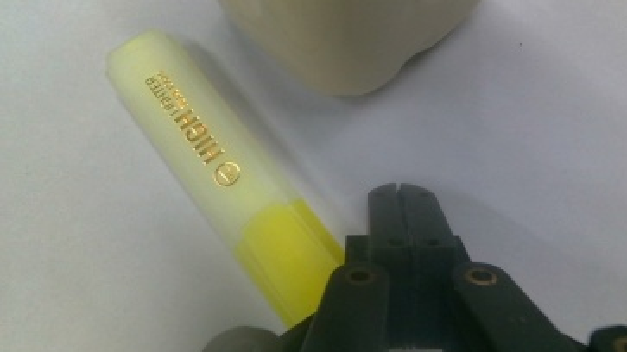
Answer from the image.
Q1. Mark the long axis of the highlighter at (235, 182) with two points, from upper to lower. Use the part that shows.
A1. (131, 39) and (324, 303)

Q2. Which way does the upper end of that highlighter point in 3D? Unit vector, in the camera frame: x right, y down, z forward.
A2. [-0.58, -0.75, 0.30]

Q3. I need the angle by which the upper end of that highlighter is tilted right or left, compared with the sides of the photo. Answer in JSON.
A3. {"direction": "left", "degrees": 36}

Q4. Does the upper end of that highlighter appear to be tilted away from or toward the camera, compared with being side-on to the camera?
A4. away

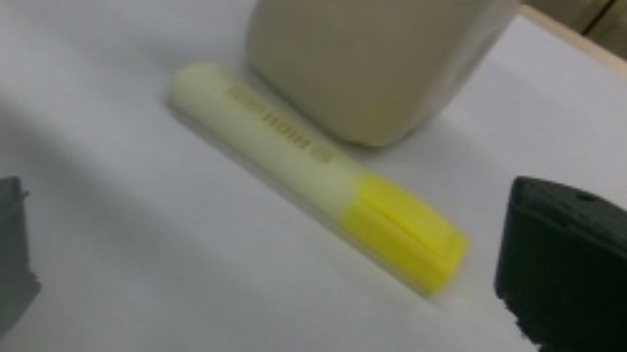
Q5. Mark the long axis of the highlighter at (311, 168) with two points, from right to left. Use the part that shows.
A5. (459, 270) and (174, 75)

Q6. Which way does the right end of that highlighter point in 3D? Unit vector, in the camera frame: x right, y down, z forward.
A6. [0.81, 0.57, -0.12]

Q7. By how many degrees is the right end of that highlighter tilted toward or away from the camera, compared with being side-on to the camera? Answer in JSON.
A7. {"direction": "toward", "degrees": 8}

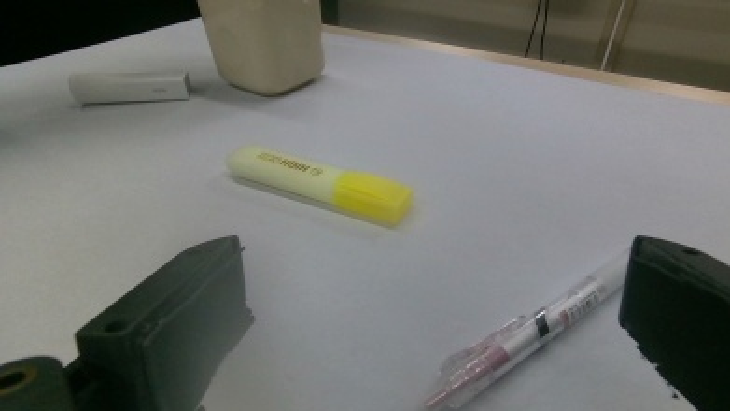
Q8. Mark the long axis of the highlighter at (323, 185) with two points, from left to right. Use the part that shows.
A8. (228, 157) and (411, 211)

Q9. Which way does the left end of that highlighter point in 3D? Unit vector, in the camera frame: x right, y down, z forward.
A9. [-0.88, -0.26, 0.39]

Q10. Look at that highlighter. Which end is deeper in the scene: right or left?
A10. left

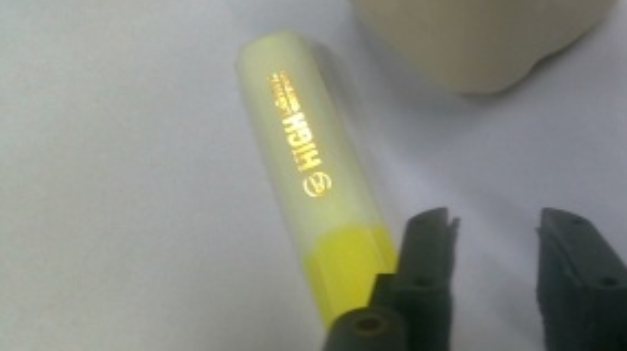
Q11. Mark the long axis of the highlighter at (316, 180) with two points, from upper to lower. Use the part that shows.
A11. (265, 36) and (364, 312)

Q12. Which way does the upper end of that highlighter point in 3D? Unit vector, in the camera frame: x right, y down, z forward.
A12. [-0.26, -0.78, 0.57]

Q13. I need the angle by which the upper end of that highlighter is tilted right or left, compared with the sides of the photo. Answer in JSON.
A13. {"direction": "left", "degrees": 20}

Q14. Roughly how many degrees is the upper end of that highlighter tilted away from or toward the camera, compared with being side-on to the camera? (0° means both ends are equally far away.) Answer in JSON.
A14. {"direction": "away", "degrees": 37}

